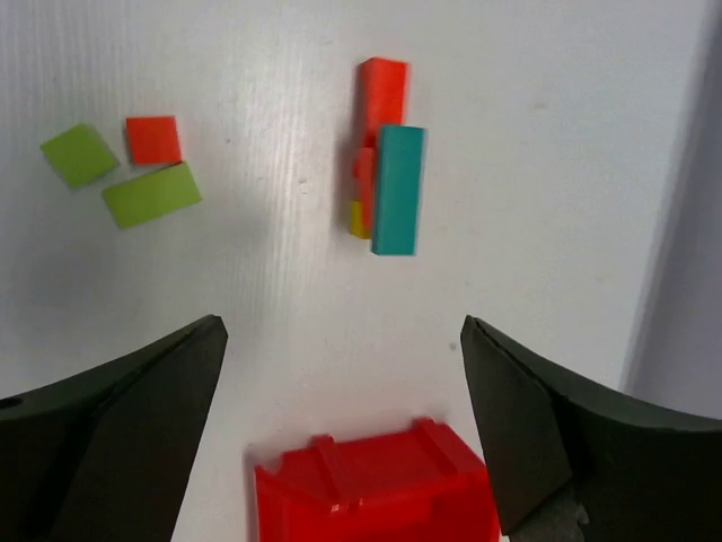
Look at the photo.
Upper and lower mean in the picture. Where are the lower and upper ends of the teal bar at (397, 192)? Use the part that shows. (392, 256) and (402, 126)
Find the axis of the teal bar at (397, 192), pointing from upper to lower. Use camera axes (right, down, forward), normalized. [-0.06, 0.98, 0.18]
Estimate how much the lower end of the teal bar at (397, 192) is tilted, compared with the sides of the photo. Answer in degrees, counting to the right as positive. -4
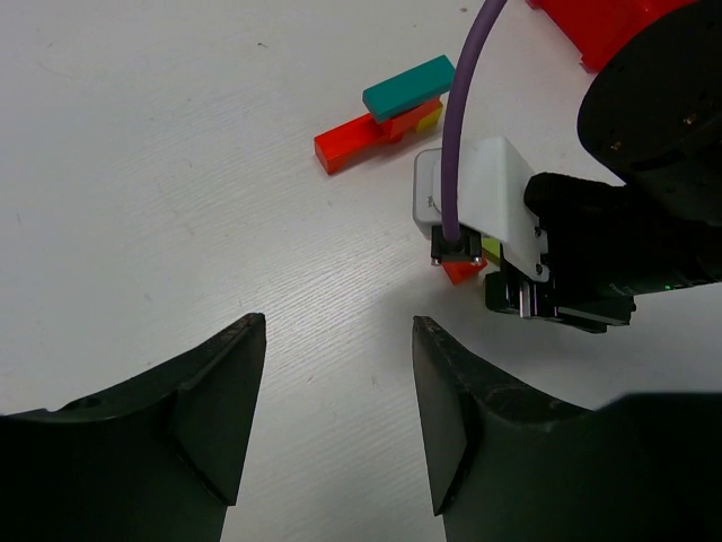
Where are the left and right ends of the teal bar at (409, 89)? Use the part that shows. (367, 109) and (453, 67)
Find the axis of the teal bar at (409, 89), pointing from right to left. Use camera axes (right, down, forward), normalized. [-0.86, 0.48, -0.16]
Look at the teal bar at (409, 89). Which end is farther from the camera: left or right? Right
